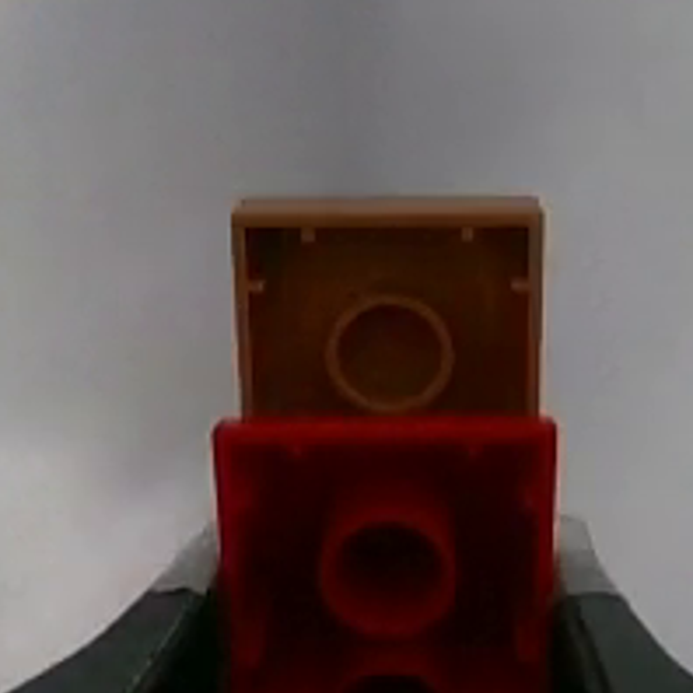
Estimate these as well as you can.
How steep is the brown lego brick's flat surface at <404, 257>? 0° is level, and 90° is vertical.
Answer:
27 degrees
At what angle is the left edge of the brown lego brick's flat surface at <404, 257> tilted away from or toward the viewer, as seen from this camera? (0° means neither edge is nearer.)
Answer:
4 degrees away
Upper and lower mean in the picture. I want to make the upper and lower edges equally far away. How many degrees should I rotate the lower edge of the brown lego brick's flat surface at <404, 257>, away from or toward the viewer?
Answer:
0 degrees
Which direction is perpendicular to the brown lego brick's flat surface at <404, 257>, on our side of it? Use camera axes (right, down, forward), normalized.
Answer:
[-0.11, 0.07, -0.99]
